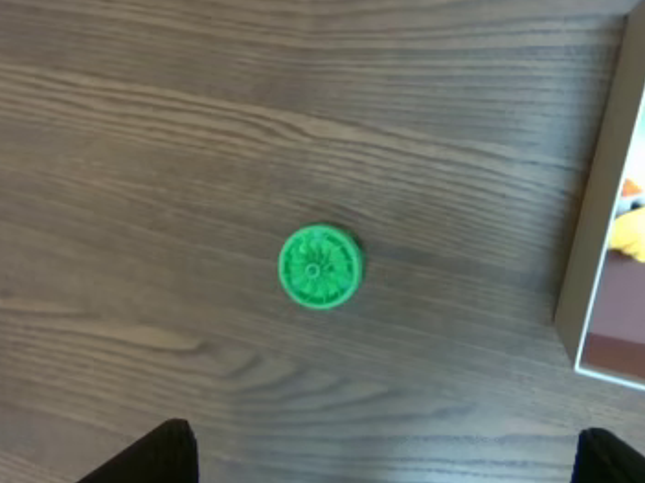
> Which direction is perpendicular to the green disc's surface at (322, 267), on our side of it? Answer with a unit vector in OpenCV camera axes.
x=-0.26, y=0.08, z=-0.96
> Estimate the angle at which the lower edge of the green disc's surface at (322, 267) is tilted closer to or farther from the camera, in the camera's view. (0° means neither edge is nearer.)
farther by 7°
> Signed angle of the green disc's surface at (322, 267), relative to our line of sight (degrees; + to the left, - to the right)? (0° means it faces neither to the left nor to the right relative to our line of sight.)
15
